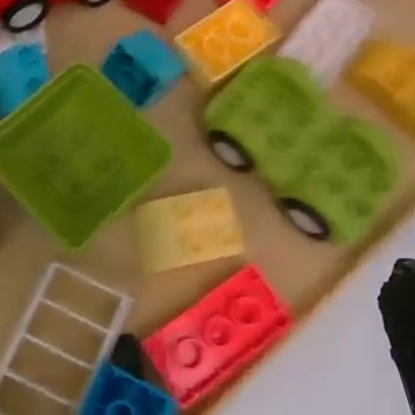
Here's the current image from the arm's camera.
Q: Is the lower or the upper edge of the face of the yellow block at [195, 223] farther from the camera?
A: Upper
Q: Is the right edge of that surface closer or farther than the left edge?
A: Farther
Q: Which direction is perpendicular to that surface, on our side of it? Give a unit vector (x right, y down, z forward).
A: (0.24, -0.18, -0.96)
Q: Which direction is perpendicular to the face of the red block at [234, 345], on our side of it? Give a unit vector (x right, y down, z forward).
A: (0.21, -0.12, -0.97)
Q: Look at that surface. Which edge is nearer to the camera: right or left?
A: Left
